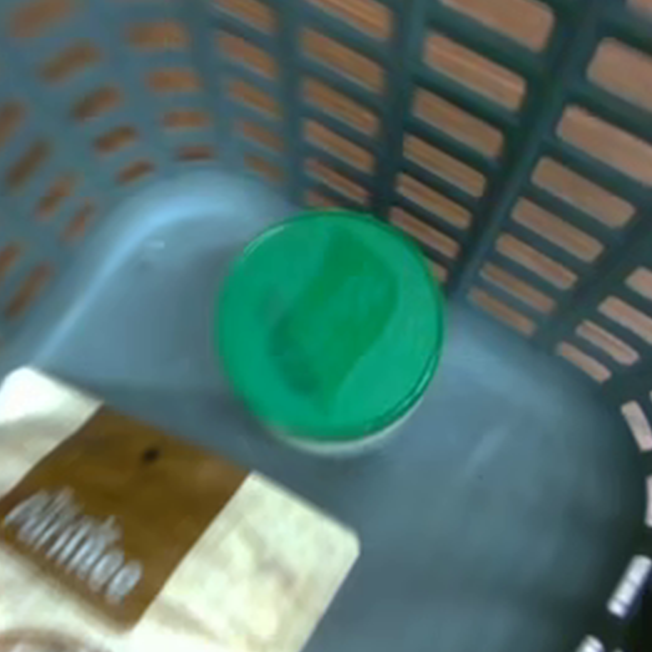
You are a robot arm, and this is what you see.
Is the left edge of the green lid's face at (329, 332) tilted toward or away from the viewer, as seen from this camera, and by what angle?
away by 4°
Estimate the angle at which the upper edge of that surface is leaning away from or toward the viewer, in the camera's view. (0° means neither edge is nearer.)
away by 9°
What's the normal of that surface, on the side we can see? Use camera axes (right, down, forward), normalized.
x=-0.08, y=-0.16, z=-0.98
